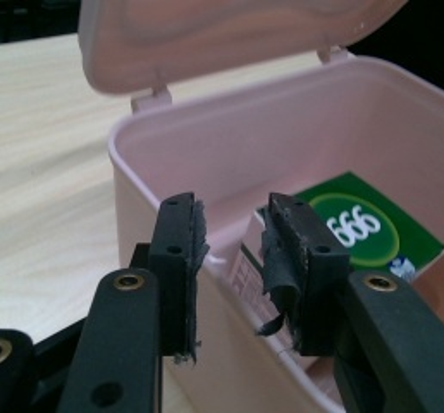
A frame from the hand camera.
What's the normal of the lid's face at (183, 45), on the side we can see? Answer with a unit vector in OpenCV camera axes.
x=0.52, y=0.80, z=-0.31
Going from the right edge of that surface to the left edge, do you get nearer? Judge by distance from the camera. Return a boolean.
True
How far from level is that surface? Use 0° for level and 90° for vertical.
76 deg.
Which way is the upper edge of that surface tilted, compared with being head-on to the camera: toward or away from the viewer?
Toward.
